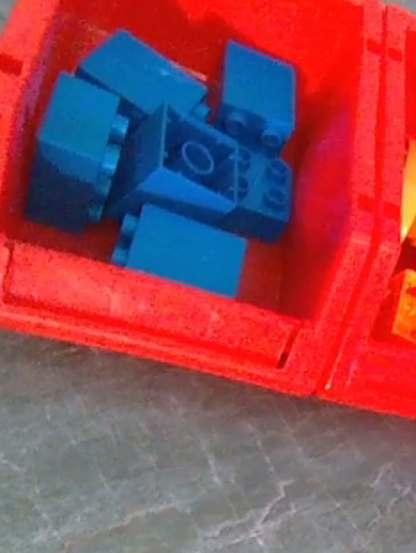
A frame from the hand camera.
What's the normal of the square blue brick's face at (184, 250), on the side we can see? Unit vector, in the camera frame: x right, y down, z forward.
[0.25, -0.51, -0.82]
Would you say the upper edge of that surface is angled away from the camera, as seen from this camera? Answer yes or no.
Yes
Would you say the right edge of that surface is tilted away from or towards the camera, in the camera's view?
Away from the camera
